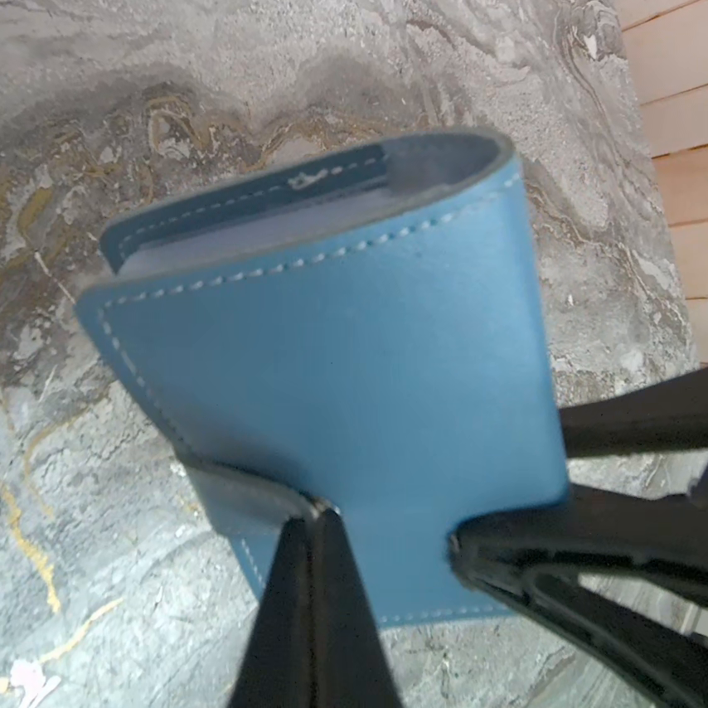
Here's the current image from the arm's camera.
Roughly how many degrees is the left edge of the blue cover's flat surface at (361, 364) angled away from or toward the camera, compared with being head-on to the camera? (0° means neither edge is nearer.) 4 degrees toward
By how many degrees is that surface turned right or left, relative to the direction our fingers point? 2 degrees left
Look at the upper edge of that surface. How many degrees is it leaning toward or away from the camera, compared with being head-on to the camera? 42 degrees toward
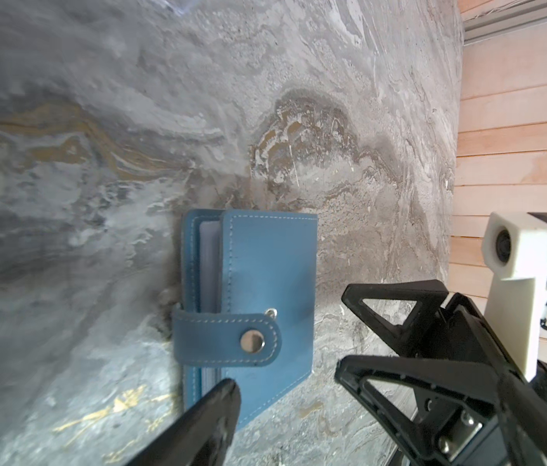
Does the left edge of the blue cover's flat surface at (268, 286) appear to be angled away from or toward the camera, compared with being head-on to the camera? Toward
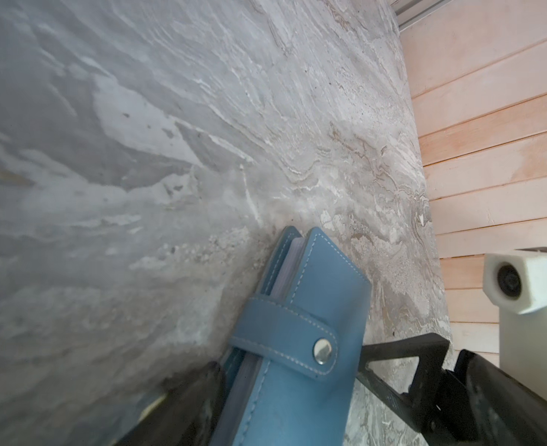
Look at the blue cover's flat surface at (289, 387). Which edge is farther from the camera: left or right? Right
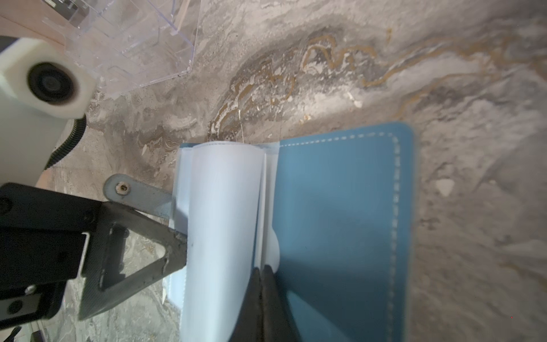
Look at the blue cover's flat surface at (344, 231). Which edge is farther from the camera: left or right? Left
